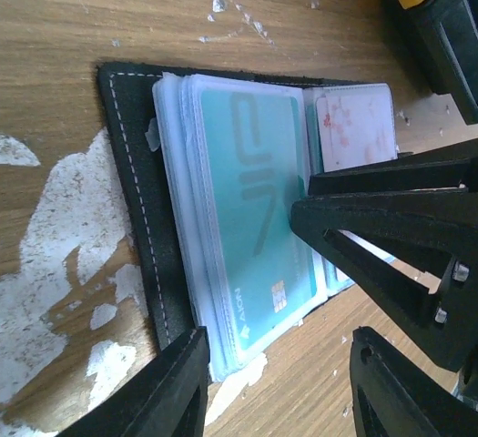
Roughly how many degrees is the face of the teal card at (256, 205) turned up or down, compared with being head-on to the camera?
up by 2°
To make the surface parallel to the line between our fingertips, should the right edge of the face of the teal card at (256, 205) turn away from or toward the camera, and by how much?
turn it toward the camera by 52°
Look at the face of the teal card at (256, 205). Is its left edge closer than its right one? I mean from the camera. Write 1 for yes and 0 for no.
1
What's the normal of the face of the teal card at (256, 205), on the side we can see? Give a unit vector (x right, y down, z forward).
(0.71, 0.00, -0.70)
